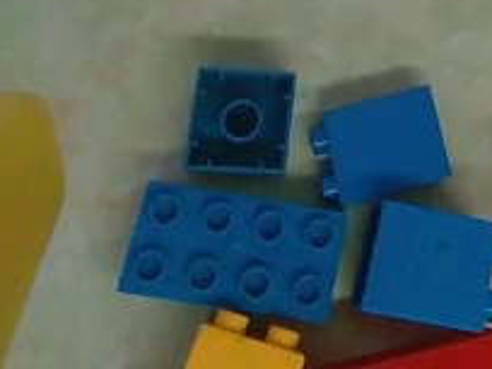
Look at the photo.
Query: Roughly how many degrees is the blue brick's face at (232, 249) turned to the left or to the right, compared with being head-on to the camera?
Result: To the left by 2 deg.
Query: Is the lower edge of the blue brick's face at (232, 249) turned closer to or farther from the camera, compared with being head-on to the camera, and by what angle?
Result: Closer to the camera by 3 deg.
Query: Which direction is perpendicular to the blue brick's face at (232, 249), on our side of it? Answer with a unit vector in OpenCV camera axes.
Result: x=-0.02, y=-0.10, z=-0.99
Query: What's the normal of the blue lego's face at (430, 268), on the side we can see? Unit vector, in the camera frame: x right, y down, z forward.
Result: x=0.00, y=-0.08, z=-1.00
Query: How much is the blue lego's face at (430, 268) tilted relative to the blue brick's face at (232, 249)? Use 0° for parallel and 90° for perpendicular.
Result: 2 deg.
